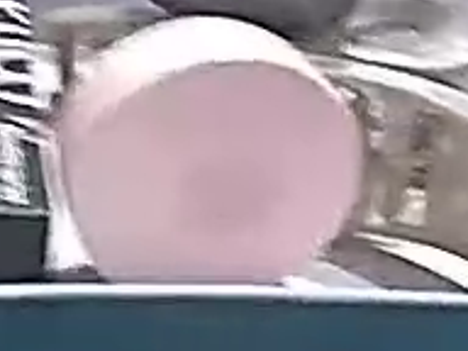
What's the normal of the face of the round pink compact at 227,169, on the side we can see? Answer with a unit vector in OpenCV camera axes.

[0.32, 0.37, -0.87]

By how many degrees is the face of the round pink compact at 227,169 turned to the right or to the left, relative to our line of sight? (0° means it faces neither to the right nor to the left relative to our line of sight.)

to the right by 20°

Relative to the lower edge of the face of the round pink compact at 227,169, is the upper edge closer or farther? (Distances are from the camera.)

closer

